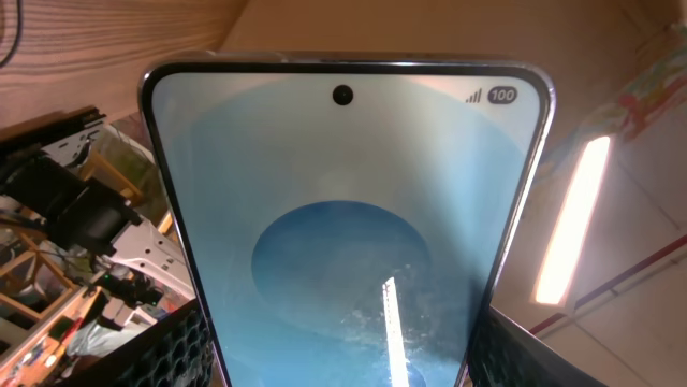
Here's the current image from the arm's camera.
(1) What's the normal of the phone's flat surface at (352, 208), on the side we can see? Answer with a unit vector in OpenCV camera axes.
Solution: x=-0.04, y=0.49, z=-0.87
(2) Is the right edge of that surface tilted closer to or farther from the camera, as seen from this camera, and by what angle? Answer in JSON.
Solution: {"direction": "closer", "degrees": 1}
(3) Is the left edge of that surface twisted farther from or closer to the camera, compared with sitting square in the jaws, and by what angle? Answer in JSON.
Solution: {"direction": "farther", "degrees": 2}
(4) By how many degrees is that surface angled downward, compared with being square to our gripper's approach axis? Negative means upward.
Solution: 4
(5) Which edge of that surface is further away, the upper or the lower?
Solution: Lower
